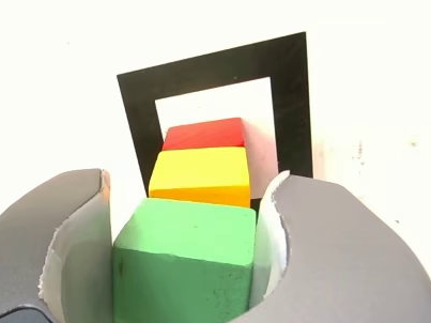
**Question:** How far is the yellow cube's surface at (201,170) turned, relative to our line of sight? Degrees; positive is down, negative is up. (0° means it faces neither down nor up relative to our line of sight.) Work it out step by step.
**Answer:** Normal (right, down, forward): (-0.05, -0.90, -0.44)
Result: -63

